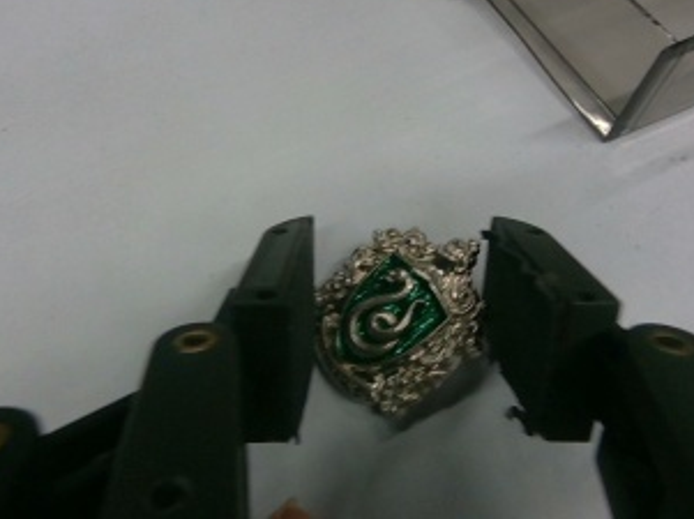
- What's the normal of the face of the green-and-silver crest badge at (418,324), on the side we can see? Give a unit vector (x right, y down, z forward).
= x=-0.22, y=-0.23, z=-0.95
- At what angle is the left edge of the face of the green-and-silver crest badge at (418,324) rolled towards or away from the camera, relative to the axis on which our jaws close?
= 12° away from the camera
